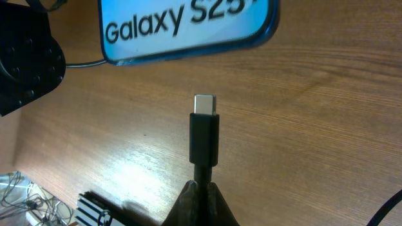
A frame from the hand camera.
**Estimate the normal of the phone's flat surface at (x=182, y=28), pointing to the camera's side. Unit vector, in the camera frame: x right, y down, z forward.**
(-0.49, 0.12, -0.86)

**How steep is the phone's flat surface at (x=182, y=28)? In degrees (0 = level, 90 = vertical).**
11°

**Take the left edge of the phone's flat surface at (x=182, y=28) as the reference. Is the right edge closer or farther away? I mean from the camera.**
Closer

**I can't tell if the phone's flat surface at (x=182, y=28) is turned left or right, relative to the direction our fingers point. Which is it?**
Left

